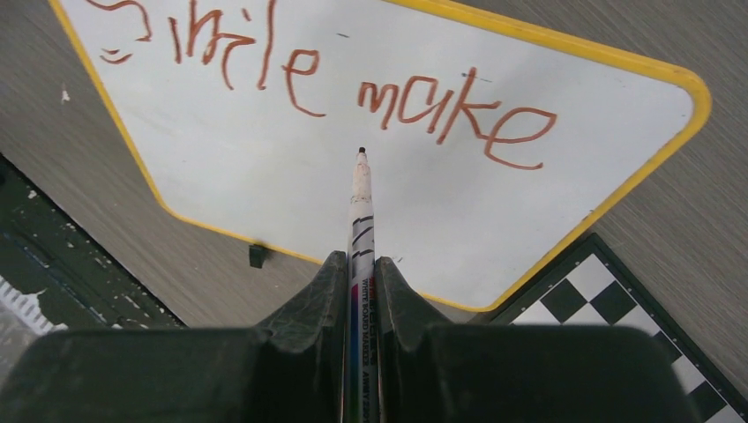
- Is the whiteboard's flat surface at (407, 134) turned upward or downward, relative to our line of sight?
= down
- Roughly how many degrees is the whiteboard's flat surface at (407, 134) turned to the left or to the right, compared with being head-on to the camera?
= 14 degrees left
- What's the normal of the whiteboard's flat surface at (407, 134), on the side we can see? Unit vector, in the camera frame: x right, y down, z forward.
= [-0.25, 0.76, -0.59]
